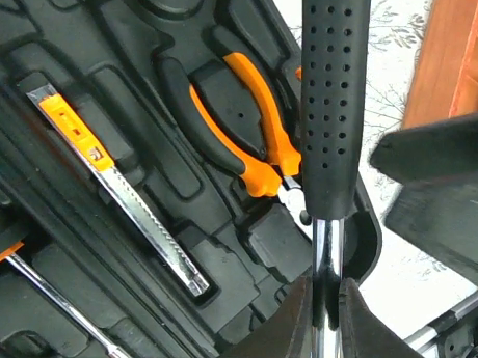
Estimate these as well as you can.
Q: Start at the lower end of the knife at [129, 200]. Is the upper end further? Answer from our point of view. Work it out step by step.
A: Ends: upper [38, 87]; lower [203, 293]
Axis, lower to upper (right, down, forward): x=-0.51, y=-0.83, z=-0.24
Result: No
